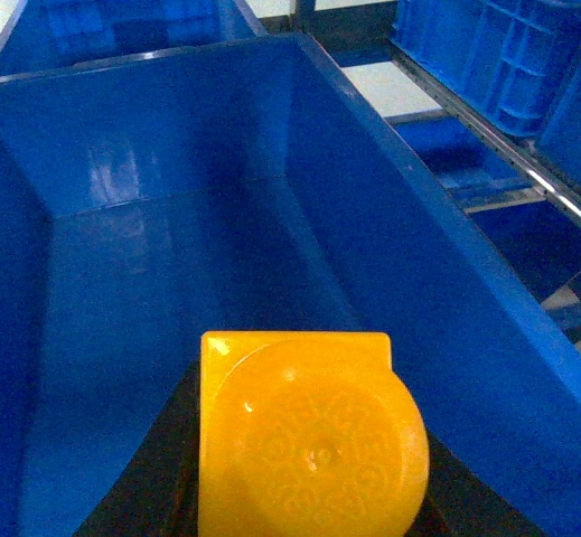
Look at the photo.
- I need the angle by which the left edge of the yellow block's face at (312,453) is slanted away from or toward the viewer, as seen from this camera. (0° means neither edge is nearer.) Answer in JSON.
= {"direction": "toward", "degrees": 5}
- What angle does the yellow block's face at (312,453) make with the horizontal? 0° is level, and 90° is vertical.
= 23 deg
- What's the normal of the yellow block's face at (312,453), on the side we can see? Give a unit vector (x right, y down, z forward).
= [0.04, -0.30, -0.95]
